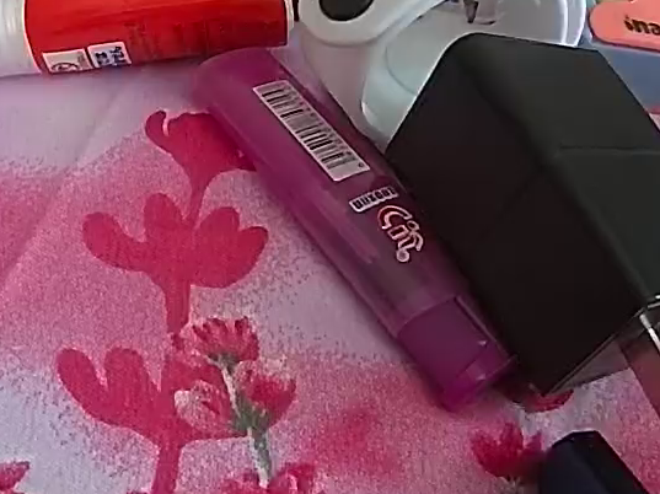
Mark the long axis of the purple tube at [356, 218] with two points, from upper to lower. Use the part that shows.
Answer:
[222, 49] and [484, 390]
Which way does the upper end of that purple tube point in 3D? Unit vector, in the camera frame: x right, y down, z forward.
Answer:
[-0.54, -0.74, 0.40]
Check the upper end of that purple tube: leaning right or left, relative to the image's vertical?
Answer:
Left.
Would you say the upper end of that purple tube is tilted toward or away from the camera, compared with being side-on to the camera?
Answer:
Away from the camera.
